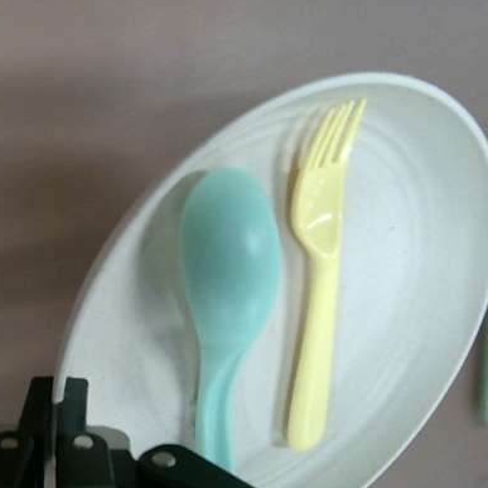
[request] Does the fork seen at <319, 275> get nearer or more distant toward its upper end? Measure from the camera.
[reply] Nearer
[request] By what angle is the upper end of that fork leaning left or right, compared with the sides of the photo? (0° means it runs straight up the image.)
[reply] Right by 2 deg
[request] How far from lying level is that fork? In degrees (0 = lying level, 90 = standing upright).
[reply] 7 deg
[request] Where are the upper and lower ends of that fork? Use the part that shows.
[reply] <324, 101> and <311, 452>
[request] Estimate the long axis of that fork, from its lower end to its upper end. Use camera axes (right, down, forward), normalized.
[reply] x=-0.03, y=-0.90, z=-0.44
